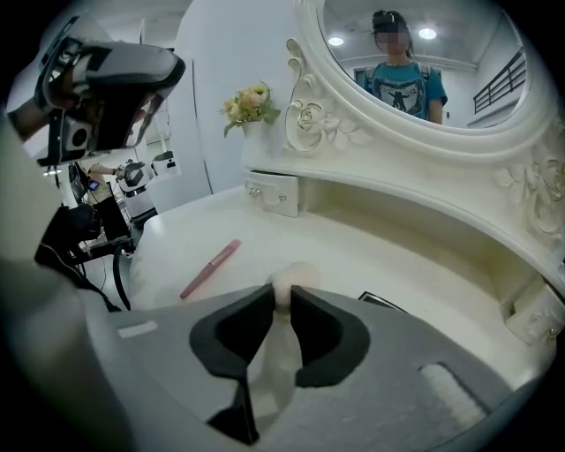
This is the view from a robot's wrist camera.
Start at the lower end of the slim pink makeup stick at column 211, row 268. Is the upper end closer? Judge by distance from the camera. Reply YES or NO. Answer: NO
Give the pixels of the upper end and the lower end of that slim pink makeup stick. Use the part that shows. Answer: column 239, row 240 and column 181, row 298
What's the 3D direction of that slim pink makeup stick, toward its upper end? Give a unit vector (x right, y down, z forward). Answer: [0.37, -0.50, 0.78]
